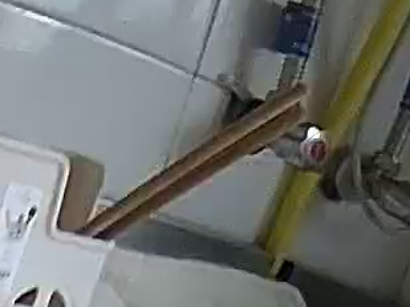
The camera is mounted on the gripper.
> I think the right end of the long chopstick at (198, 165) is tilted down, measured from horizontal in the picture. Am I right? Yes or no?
No
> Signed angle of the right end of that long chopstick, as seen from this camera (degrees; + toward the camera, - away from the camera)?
-5
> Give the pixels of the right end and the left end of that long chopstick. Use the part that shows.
(310, 97) and (86, 238)
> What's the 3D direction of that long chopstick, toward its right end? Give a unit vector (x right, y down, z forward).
[0.82, -0.56, 0.10]
